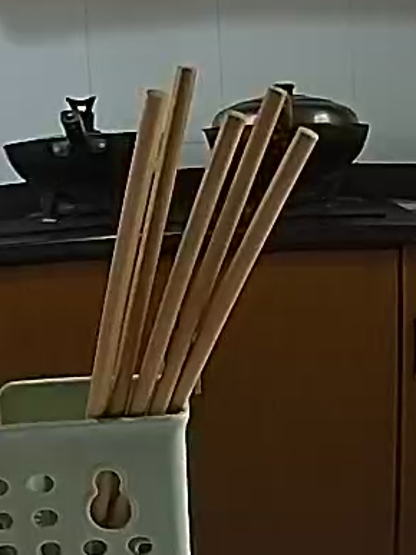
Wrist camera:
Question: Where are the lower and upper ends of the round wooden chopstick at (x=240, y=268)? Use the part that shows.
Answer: (x=171, y=410) and (x=310, y=127)

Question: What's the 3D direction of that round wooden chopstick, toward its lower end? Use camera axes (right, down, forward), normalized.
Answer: [-0.38, 0.84, 0.39]

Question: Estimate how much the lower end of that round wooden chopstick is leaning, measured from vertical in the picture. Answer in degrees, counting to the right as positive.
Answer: -26

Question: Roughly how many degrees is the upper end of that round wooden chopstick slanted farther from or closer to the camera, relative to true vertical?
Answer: 18° closer to the camera.

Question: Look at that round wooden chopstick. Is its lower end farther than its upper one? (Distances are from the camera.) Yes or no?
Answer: Yes.

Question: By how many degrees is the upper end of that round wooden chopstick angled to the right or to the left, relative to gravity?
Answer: 26° to the right.

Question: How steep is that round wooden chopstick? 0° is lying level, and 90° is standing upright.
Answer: 59°.

